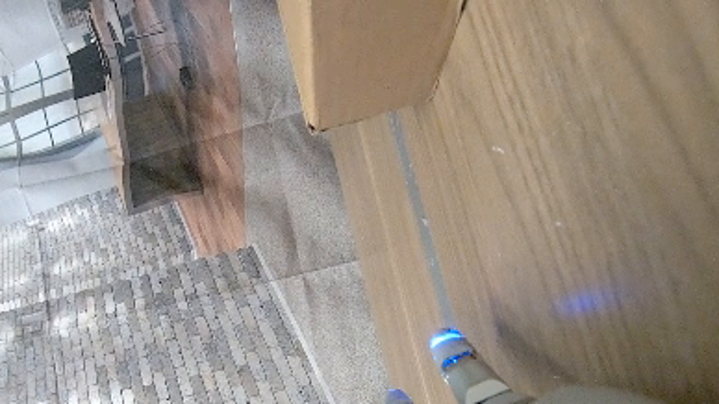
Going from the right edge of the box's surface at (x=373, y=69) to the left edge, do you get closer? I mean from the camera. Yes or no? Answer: Yes.
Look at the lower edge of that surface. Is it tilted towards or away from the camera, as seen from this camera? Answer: Away from the camera.
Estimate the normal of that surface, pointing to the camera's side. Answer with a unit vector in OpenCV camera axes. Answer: (0.26, 0.85, -0.46)
